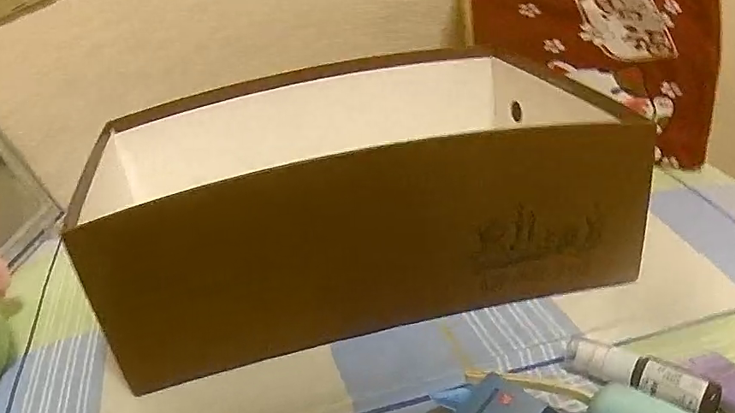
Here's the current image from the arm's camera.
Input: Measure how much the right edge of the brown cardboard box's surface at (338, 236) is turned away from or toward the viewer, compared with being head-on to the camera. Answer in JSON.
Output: {"direction": "away", "degrees": 14}
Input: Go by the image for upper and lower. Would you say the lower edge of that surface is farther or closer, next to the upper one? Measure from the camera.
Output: Farther.
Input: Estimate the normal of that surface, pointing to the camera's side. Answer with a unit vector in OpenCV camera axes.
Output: [0.25, 0.41, -0.88]
